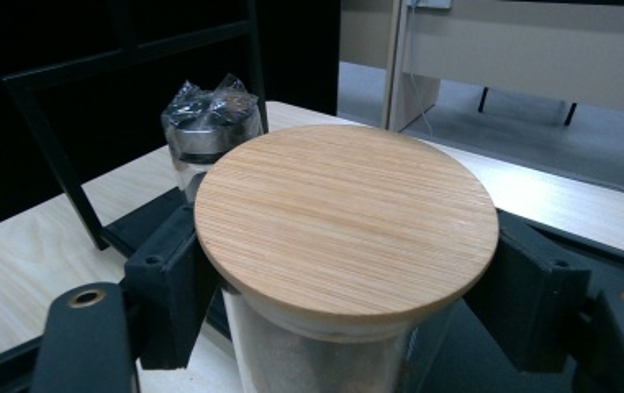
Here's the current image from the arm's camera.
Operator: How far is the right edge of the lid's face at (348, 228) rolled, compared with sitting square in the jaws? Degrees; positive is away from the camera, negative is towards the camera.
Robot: 1
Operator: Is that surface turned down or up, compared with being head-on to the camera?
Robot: up
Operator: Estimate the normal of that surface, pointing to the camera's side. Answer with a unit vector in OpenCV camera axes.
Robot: (0.04, -0.78, -0.63)
